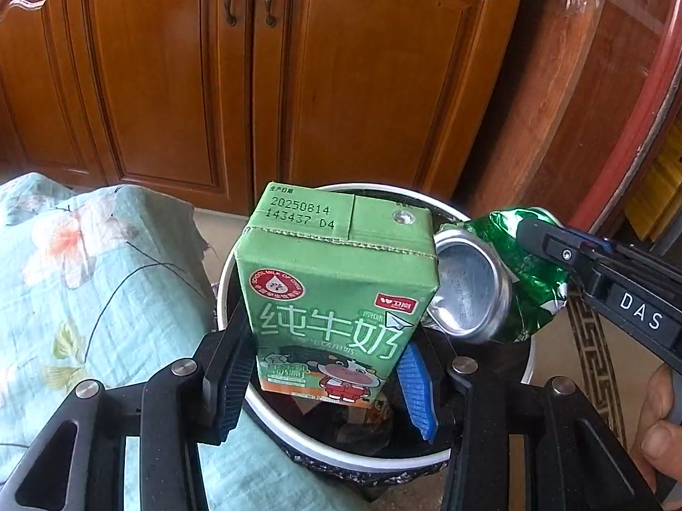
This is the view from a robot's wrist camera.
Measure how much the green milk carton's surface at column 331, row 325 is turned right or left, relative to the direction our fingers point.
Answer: 10° left
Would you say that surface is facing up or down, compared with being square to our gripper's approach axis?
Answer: down
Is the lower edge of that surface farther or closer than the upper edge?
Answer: farther
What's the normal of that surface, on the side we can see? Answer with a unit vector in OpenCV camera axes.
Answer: x=-0.11, y=0.70, z=-0.71
